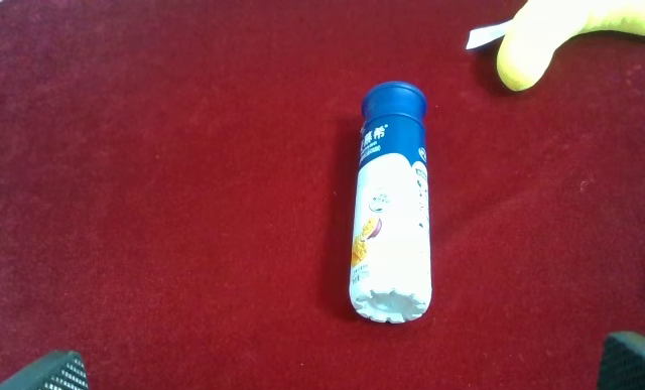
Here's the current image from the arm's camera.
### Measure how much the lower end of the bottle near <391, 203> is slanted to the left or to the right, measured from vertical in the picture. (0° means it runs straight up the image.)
2° to the left

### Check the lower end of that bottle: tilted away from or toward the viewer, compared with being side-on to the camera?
Toward the viewer

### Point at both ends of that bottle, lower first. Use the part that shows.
<387, 321> and <395, 82>

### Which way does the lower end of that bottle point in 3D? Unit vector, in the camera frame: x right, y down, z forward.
(-0.09, 0.76, -0.64)

